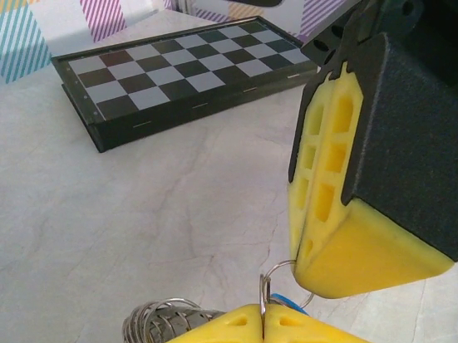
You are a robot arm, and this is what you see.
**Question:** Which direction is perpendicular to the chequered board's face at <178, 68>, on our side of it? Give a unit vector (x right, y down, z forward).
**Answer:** x=-0.01, y=-0.72, z=-0.70

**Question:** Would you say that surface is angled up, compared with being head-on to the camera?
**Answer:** Yep.

